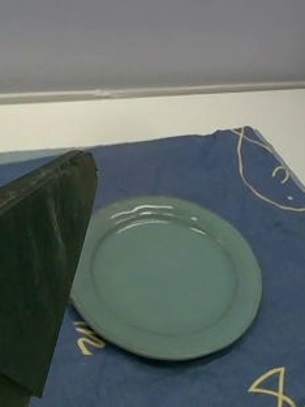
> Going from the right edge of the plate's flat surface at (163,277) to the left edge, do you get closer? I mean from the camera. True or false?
True.
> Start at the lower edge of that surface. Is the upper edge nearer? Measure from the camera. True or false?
False.
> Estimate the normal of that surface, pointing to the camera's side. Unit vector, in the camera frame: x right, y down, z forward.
[0.20, -0.70, -0.69]
